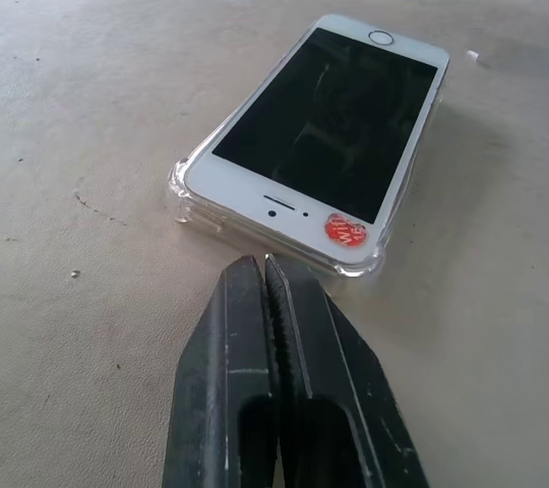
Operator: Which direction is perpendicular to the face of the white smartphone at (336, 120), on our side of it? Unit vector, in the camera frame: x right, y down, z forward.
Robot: x=0.19, y=-0.54, z=-0.82
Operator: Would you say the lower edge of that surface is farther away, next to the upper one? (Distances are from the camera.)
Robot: no
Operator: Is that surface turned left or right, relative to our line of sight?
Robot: right
